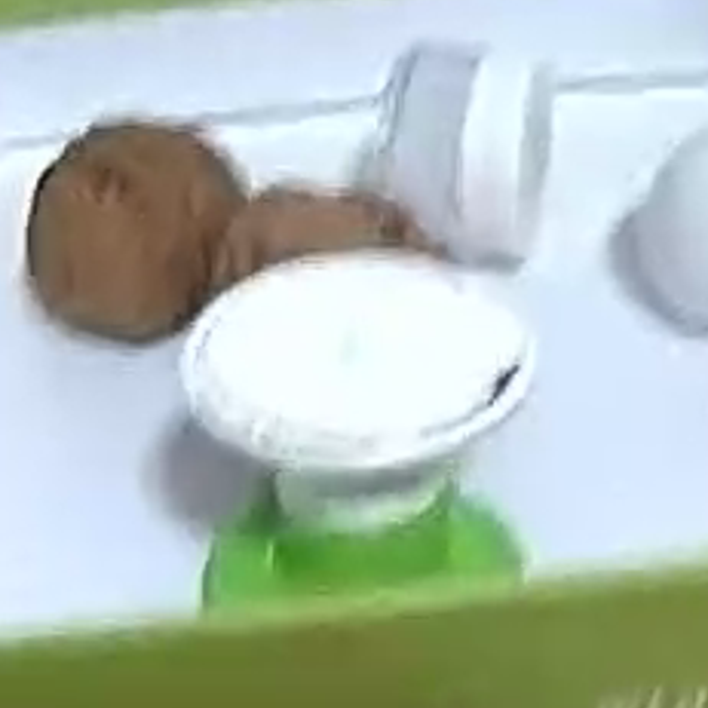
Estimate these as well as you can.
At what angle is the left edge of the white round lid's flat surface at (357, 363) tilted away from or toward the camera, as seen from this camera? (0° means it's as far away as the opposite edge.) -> 4 deg away.
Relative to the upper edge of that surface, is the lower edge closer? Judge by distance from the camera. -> Yes.
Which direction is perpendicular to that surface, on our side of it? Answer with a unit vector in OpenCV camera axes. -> [-0.04, -0.81, -0.58]
